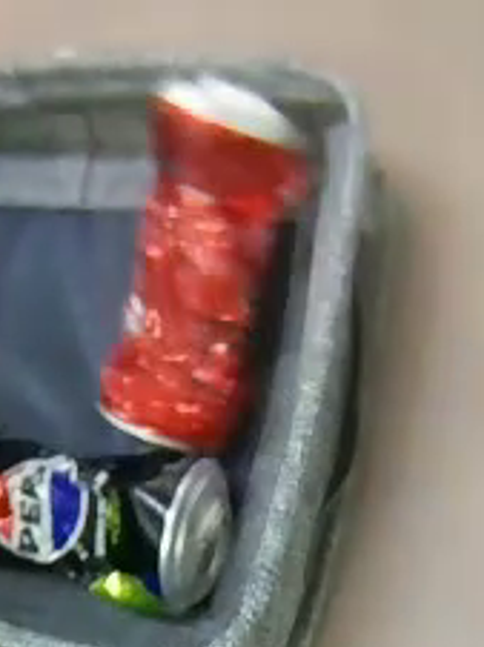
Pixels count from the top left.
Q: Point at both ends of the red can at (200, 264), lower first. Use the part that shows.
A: (158, 444) and (240, 84)
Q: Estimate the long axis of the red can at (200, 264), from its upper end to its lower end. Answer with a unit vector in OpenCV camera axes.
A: (-0.25, 0.94, 0.22)
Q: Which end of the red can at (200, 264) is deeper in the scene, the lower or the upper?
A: The lower end.
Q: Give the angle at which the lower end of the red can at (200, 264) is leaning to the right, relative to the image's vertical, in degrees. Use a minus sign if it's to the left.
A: -13
